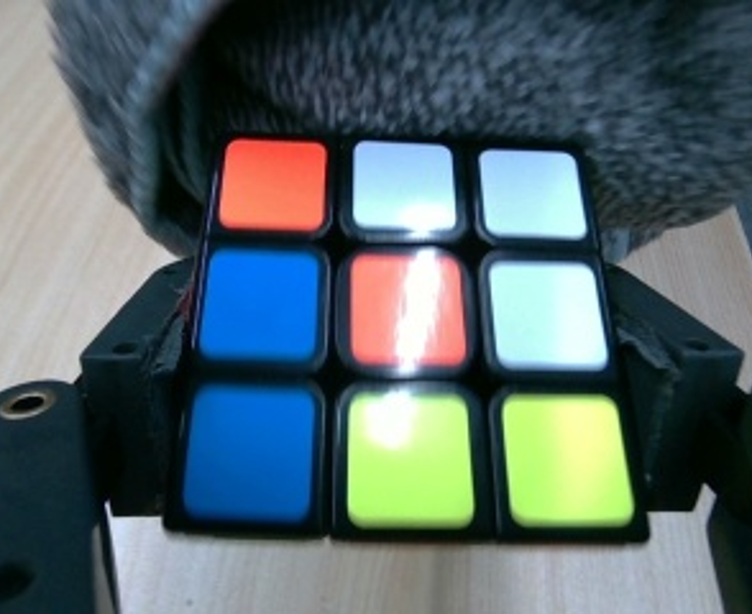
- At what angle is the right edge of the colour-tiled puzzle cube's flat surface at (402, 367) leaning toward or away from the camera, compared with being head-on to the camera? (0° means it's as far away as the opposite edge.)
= away by 5°
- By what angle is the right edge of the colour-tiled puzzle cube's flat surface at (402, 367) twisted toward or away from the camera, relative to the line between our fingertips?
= 0°
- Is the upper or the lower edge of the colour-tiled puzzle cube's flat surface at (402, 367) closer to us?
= lower
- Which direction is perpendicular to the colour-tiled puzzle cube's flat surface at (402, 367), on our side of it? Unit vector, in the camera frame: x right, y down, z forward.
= [0.04, -0.35, -0.93]
